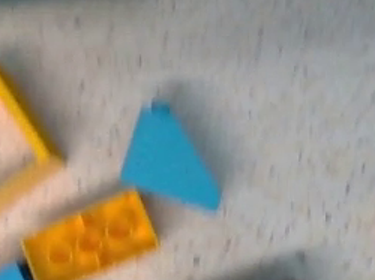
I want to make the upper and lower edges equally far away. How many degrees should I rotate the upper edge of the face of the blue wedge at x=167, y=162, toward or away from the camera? Turn it toward the camera by 5 deg
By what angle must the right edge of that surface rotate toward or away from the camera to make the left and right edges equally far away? Turn it away from the camera by 5 deg
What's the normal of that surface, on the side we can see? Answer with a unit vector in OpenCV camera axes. [-0.06, -0.13, -0.99]
